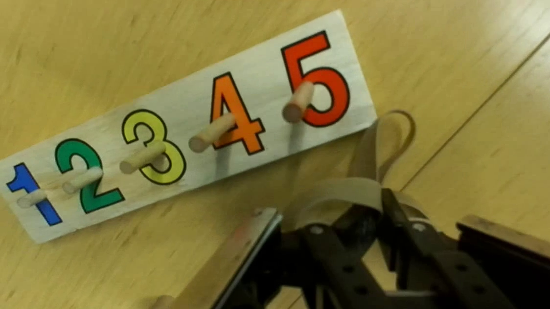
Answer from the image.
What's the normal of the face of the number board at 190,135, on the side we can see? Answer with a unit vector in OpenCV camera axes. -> (-0.20, 0.29, -0.94)
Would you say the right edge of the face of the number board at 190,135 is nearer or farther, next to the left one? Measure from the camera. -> Nearer.
